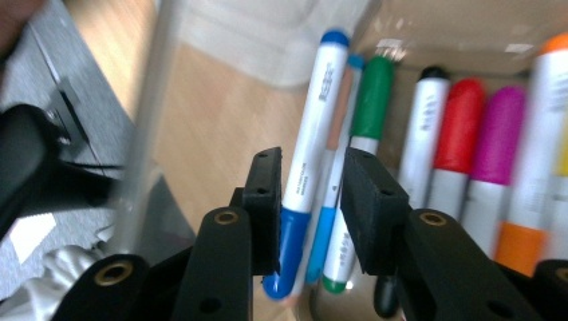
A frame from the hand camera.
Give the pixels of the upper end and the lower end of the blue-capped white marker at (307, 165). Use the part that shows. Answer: (335, 30) and (279, 300)
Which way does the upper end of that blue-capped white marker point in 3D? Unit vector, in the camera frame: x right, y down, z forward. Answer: [0.20, -0.98, -0.05]
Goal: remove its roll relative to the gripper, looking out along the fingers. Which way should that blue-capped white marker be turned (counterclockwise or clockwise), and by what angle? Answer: turn it counterclockwise by 12 degrees
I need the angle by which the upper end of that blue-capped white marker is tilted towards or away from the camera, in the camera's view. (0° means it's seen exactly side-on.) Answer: towards the camera by 4 degrees
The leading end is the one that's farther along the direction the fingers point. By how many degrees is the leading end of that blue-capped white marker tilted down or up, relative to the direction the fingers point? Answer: up by 75 degrees
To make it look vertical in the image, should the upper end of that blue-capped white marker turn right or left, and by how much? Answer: turn it left by 12 degrees
